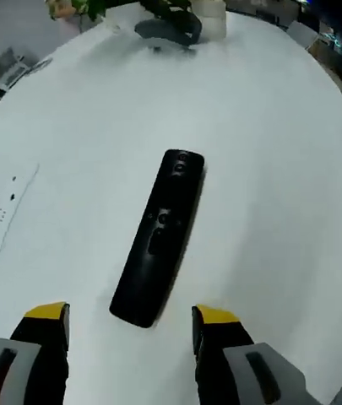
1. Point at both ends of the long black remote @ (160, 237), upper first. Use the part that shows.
(185, 150) and (130, 323)
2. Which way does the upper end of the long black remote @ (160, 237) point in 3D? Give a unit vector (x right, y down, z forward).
(0.27, -0.91, 0.30)
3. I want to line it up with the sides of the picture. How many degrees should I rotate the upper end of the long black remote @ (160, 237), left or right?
turn it 17 degrees left
